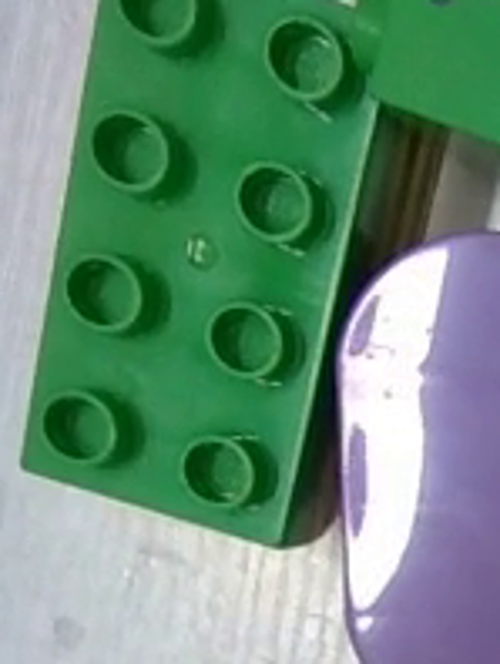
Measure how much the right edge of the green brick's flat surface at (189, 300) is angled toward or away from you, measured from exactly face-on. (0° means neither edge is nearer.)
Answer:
Toward me by 23°
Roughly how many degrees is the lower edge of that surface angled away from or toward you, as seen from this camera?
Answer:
Toward me by 4°
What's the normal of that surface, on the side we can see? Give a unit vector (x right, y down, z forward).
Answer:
[-0.35, -0.04, -0.93]
